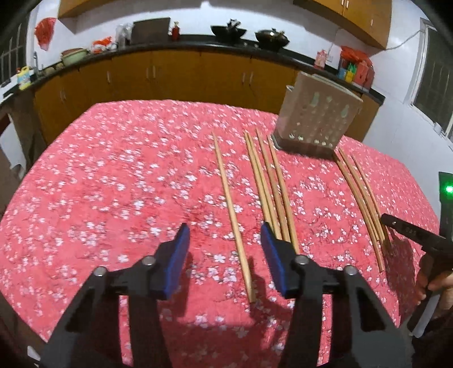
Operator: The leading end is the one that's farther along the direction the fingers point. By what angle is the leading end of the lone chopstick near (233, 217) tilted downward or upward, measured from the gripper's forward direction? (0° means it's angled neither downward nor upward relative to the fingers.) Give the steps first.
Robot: Ends: upper (213, 132); lower (253, 302)
Axis, lower to upper (right, down, forward): x=-0.17, y=-0.73, z=0.67
Fingers: x=-0.01, y=-0.26, z=0.97
Result: upward by 32°
